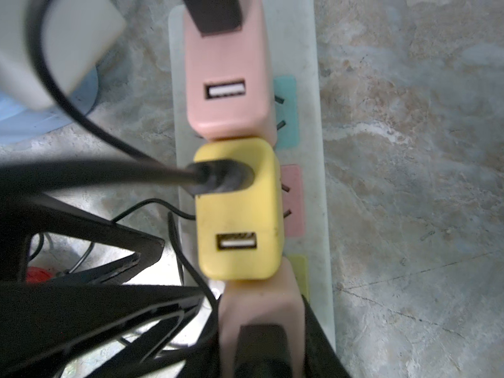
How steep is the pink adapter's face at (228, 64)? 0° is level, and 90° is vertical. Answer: 2 degrees
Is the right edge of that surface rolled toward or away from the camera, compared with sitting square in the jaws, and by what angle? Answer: 2 degrees toward
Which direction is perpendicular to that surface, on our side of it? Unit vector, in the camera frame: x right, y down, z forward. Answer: [-0.07, 0.03, -1.00]
